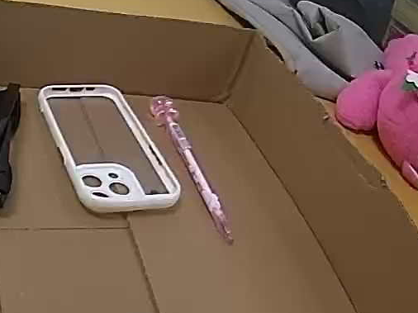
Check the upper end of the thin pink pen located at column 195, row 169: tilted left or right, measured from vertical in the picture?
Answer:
left
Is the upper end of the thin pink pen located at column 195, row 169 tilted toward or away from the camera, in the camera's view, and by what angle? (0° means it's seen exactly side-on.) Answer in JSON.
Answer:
{"direction": "away", "degrees": 39}
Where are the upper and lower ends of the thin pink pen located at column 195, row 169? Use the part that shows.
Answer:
column 156, row 97 and column 231, row 243
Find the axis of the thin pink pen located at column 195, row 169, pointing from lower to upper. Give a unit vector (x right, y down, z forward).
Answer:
x=-0.39, y=-0.67, z=0.63
